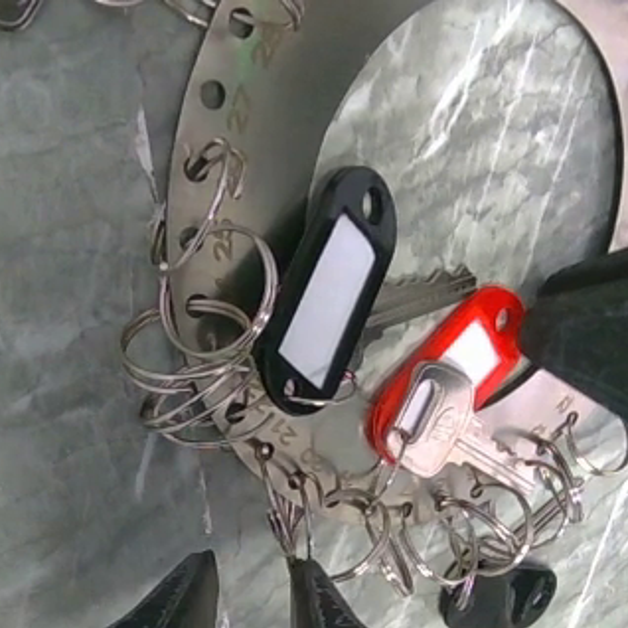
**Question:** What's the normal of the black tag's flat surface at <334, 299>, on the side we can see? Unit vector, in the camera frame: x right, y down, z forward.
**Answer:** [0.73, 0.01, -0.69]

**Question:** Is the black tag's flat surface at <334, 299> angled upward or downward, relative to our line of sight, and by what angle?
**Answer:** 0°.

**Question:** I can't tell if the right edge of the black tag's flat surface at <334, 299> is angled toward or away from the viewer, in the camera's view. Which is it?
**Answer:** Away from the viewer.

